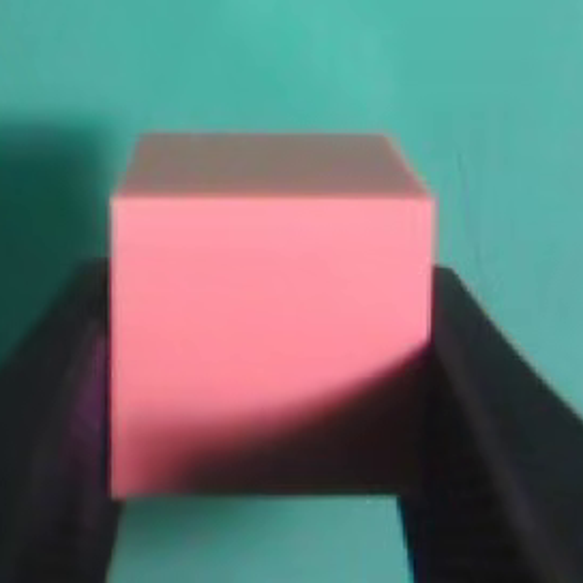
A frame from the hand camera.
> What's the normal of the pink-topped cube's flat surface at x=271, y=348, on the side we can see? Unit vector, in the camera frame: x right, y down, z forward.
x=0.03, y=0.33, z=-0.95
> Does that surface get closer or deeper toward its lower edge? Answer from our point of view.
deeper
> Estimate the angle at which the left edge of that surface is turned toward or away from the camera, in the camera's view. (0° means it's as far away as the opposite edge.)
toward the camera by 1°
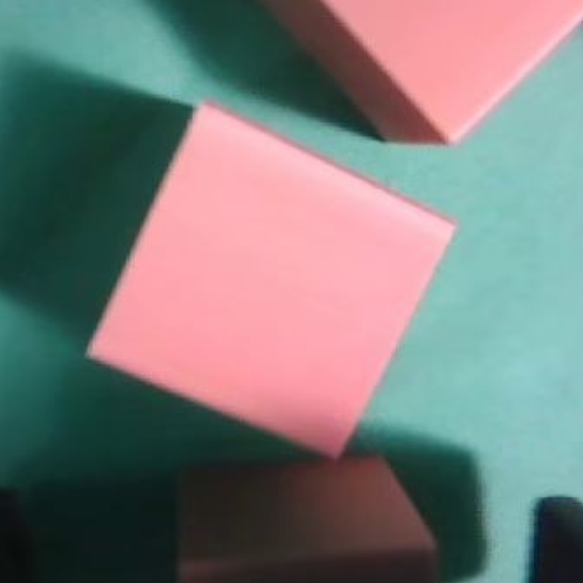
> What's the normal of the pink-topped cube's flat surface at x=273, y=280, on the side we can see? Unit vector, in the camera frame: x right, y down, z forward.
x=0.11, y=0.19, z=-0.98
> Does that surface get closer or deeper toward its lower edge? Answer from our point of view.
deeper
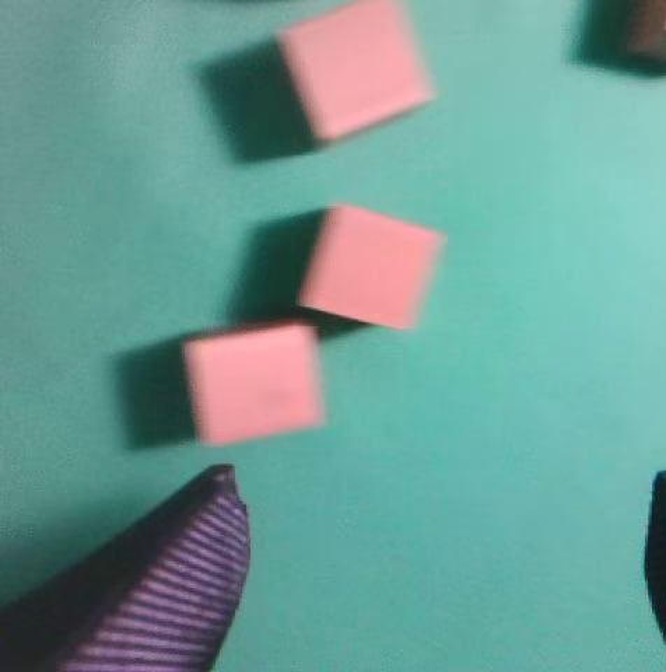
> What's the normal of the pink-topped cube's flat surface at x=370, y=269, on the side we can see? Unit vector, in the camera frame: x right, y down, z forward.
x=0.04, y=0.18, z=-0.98
